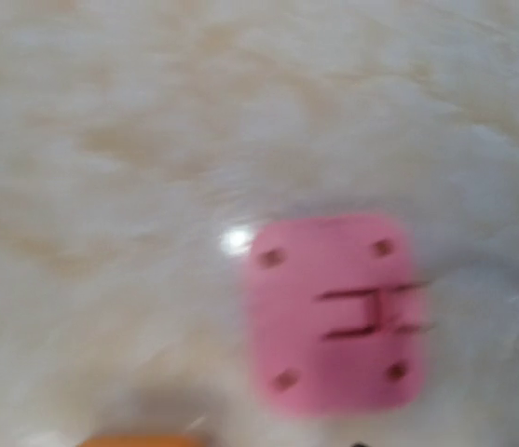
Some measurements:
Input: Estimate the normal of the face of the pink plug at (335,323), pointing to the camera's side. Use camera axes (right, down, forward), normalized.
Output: x=-0.10, y=-0.16, z=-0.98
